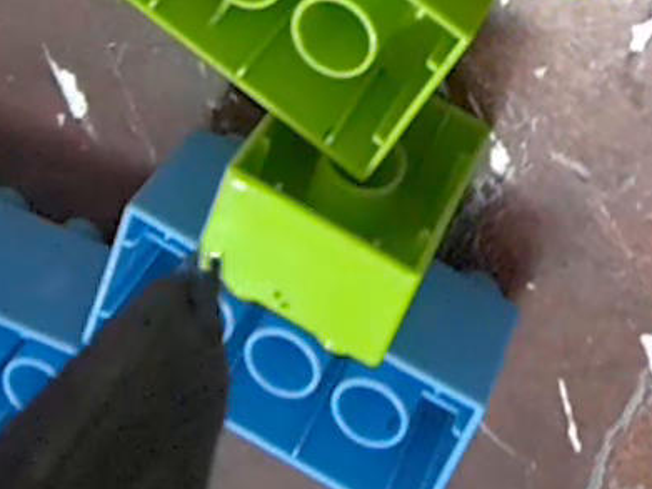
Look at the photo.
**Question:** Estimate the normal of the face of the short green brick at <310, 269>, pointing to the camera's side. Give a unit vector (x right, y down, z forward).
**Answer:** x=-0.42, y=0.61, z=-0.67

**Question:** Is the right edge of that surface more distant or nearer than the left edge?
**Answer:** nearer

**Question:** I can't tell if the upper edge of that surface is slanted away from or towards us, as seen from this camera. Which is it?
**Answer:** towards us

